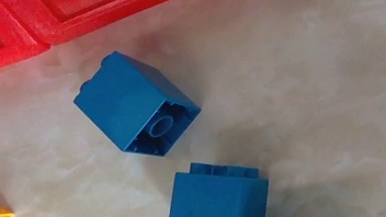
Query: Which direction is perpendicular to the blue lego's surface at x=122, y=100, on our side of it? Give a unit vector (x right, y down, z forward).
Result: x=-0.49, y=-0.19, z=-0.85
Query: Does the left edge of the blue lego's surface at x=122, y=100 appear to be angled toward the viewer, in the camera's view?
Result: no
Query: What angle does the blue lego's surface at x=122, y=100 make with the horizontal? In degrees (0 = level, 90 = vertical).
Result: 0°
